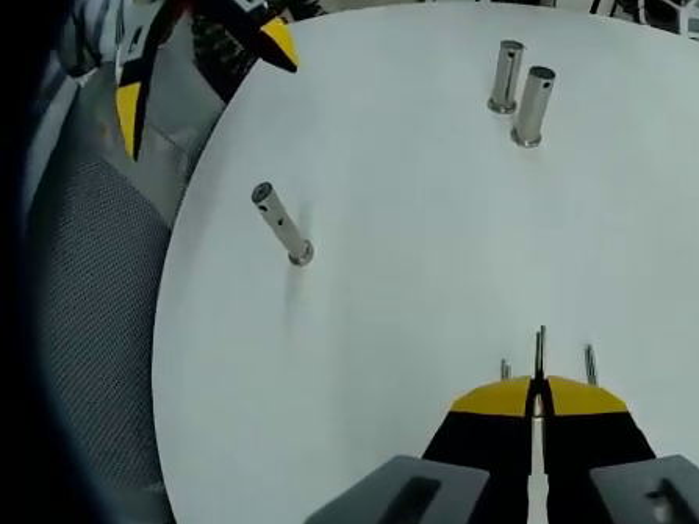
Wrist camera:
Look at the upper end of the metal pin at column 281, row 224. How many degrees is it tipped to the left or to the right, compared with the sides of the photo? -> Left by 34 degrees.
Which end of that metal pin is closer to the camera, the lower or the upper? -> Upper.
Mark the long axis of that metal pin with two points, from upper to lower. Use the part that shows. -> column 257, row 185 and column 308, row 262
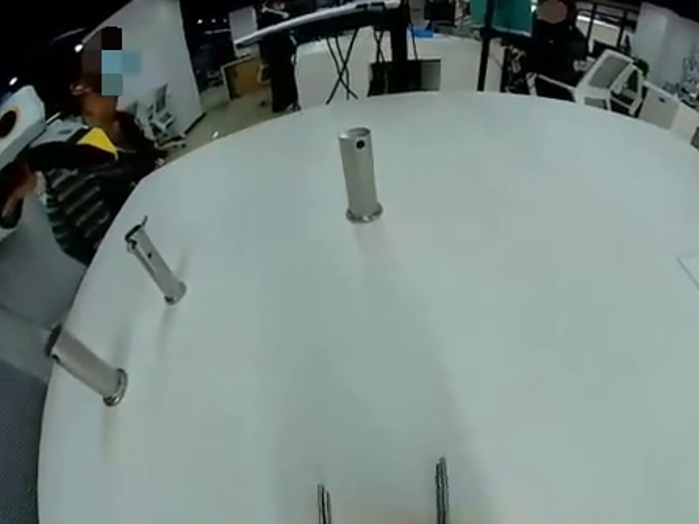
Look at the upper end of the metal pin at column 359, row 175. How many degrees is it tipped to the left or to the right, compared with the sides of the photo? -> Left by 7 degrees.
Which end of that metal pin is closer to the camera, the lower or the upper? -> Upper.
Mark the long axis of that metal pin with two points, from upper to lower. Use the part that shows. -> column 353, row 128 and column 365, row 222
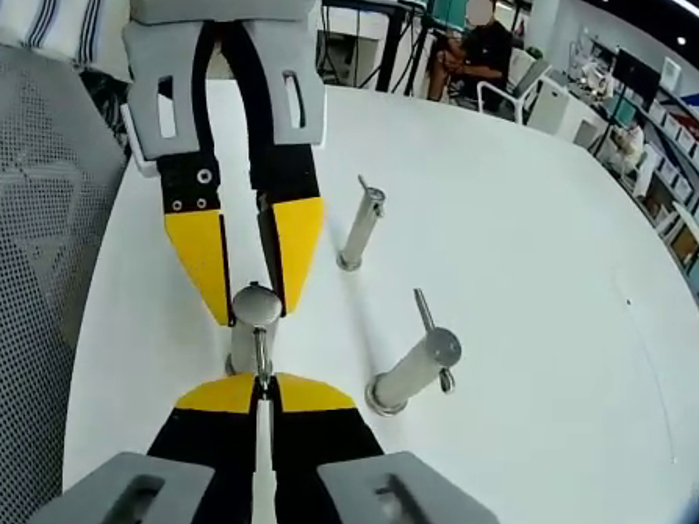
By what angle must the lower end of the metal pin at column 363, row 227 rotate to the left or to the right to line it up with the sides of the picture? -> Turn it right by 22 degrees.
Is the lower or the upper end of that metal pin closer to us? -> Upper.
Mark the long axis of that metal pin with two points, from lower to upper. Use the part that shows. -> column 344, row 270 and column 379, row 183
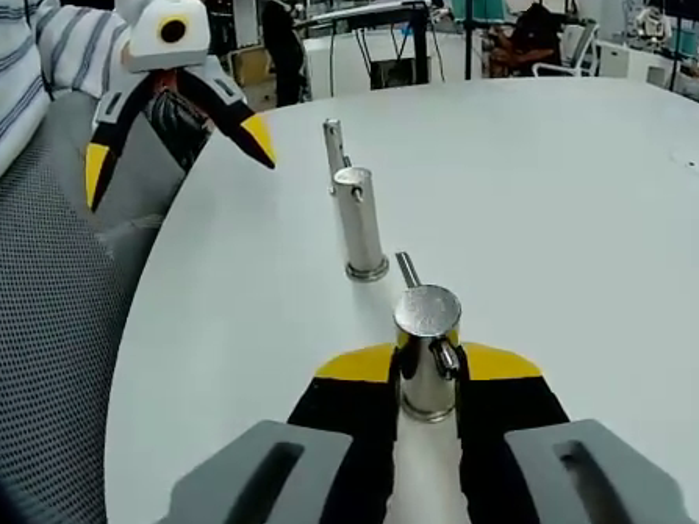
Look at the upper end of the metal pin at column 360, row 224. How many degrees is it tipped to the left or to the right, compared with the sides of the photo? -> Left by 10 degrees.
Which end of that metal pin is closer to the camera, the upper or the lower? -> Upper.
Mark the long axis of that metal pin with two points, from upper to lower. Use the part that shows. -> column 350, row 167 and column 370, row 281
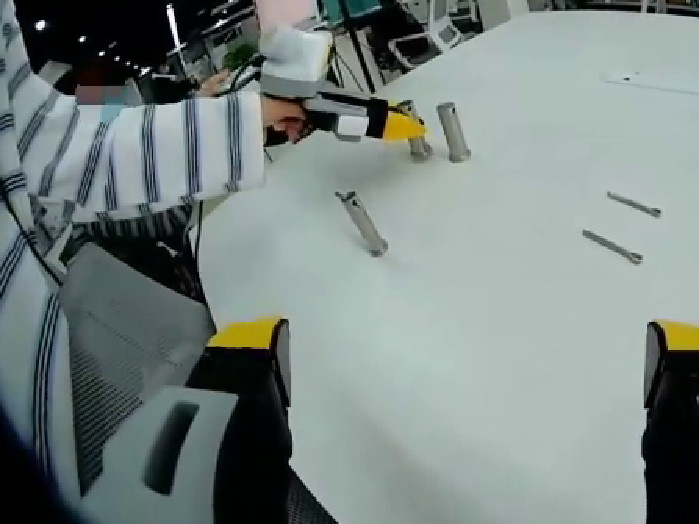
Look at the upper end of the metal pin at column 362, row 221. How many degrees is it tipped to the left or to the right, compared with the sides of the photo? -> Left by 31 degrees.
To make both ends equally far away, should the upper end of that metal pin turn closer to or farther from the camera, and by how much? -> Turn it farther from the camera by 34 degrees.
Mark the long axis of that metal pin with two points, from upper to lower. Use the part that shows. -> column 344, row 188 and column 382, row 254
